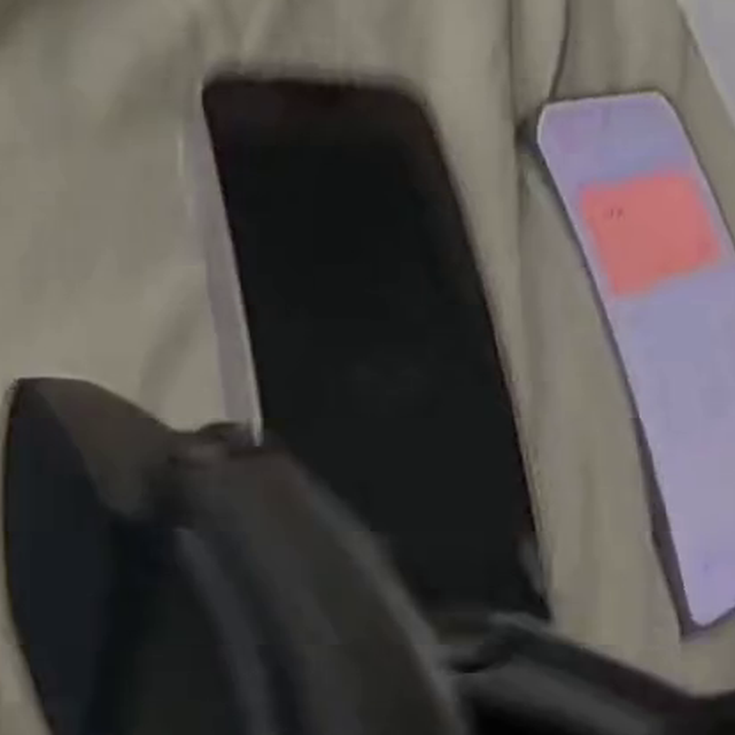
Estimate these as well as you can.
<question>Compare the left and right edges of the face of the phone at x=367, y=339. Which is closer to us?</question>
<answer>Left</answer>
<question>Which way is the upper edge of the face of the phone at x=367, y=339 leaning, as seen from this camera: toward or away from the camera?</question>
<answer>Away</answer>
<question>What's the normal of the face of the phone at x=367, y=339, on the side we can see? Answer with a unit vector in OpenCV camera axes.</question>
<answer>[0.57, -0.33, -0.76]</answer>
